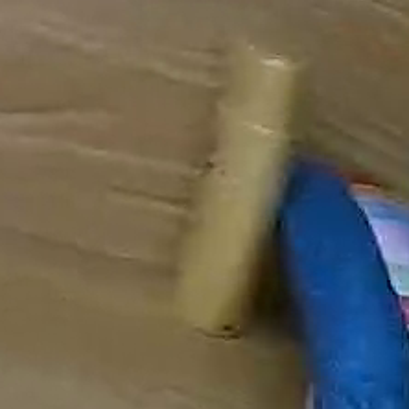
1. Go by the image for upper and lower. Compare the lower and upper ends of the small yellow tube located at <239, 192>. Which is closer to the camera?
The upper end
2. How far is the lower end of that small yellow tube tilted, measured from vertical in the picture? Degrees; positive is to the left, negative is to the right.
13
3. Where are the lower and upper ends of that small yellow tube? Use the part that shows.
<204, 334> and <269, 49>
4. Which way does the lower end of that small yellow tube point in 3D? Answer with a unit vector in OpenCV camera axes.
(-0.25, 0.92, 0.29)
